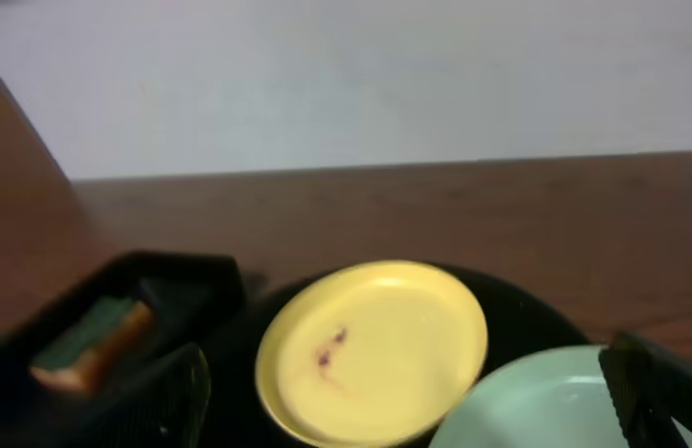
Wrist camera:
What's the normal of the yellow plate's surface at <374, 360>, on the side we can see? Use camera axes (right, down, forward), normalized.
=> [-0.22, -0.83, -0.51]
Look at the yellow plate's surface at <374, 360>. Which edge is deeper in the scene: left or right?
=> Left.
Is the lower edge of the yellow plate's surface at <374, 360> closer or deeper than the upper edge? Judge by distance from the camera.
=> Closer.
